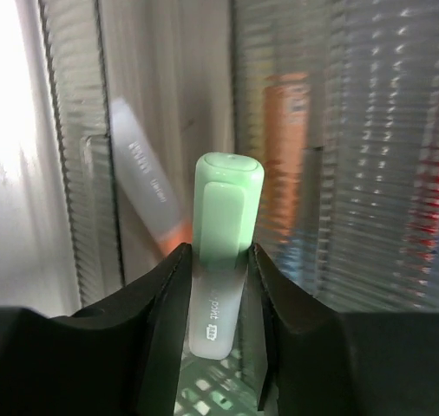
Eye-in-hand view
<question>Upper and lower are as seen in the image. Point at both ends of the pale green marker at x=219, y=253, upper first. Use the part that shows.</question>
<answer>x=231, y=154 and x=207, y=358</answer>
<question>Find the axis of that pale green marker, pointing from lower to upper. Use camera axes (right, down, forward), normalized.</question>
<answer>x=0.09, y=-0.86, z=-0.50</answer>
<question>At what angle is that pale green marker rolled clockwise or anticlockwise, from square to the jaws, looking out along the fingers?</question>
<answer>7° clockwise.</answer>
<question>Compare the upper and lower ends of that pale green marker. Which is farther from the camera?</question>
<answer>The lower end.</answer>
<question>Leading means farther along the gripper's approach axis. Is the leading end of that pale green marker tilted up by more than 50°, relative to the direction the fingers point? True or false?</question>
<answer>True.</answer>
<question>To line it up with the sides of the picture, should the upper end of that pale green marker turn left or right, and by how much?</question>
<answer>Turn it 7° left.</answer>
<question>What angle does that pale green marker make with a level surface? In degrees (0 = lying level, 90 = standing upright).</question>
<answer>14°.</answer>
